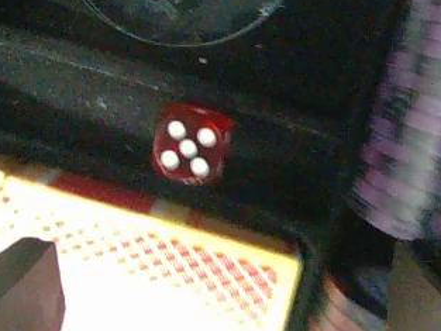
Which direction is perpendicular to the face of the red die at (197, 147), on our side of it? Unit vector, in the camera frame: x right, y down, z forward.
[-0.07, 0.13, -0.99]
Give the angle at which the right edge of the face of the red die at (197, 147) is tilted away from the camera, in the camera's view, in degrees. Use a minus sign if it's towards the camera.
-7
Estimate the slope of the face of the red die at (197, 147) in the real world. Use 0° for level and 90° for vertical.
4 degrees
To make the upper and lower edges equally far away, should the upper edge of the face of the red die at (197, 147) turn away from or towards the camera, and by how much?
Turn it 6 degrees away from the camera
